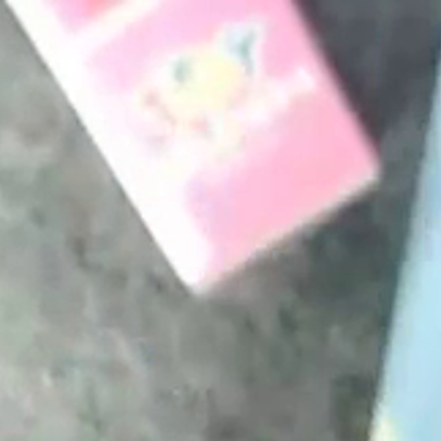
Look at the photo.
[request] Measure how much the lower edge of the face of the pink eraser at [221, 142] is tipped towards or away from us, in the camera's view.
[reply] Away by 4°
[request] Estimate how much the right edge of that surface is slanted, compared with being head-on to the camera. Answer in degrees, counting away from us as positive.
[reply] 2
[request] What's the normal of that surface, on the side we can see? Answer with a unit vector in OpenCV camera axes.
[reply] [0.03, 0.12, -0.99]
